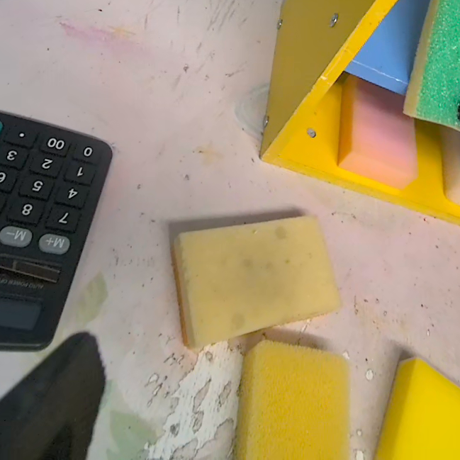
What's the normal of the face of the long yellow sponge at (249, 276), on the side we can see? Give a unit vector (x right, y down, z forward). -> x=0.30, y=-0.34, z=-0.89
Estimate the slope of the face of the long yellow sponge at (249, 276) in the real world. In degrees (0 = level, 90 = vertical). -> 1°
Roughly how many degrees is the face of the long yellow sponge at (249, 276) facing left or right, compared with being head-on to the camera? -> 20° right
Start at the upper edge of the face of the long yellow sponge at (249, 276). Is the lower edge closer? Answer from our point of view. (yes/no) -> yes
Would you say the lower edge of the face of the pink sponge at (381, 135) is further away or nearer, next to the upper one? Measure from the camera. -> nearer
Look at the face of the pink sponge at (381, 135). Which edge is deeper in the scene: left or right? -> the right edge
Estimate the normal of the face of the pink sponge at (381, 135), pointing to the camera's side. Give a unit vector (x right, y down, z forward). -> x=0.26, y=-0.36, z=-0.89
